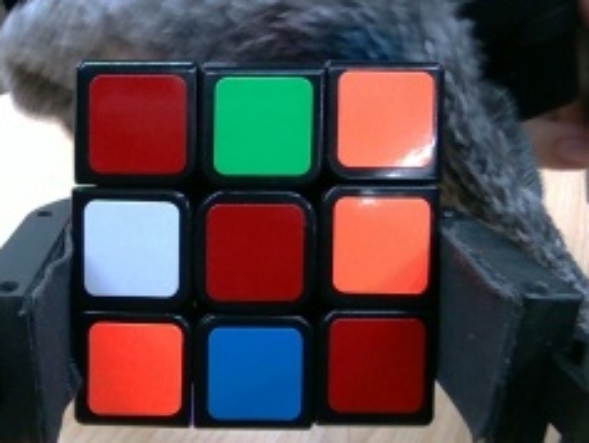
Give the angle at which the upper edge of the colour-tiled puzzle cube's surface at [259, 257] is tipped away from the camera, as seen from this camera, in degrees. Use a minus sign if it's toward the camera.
-6
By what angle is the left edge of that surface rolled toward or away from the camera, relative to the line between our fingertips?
away by 3 degrees
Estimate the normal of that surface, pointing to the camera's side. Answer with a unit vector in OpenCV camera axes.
[0.14, 0.04, -0.99]
